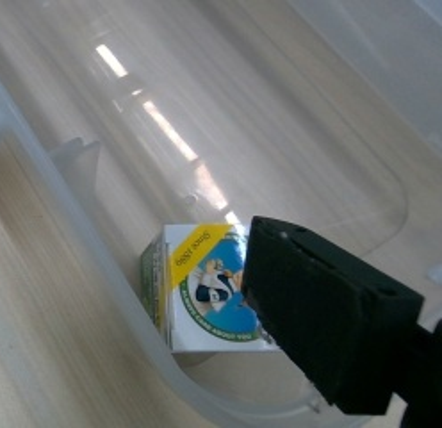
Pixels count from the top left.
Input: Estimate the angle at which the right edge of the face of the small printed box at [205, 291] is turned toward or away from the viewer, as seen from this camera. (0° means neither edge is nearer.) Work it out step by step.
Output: Normal (right, down, forward): [0.27, -0.30, -0.92]
Result: Away by 14°
